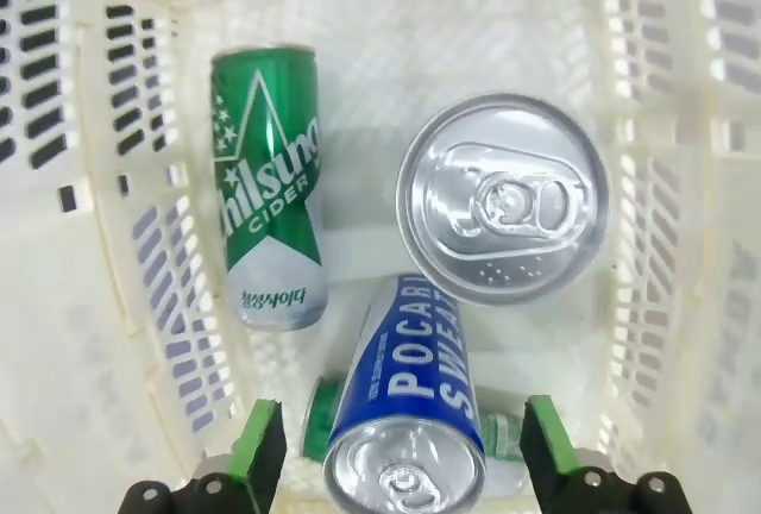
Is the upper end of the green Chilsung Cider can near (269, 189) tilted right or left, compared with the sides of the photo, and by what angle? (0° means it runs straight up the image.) Left by 4 deg
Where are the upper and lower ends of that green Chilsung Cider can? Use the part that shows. (263, 47) and (282, 331)
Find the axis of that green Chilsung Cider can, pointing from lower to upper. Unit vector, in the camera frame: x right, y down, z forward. x=-0.02, y=-0.96, z=-0.26
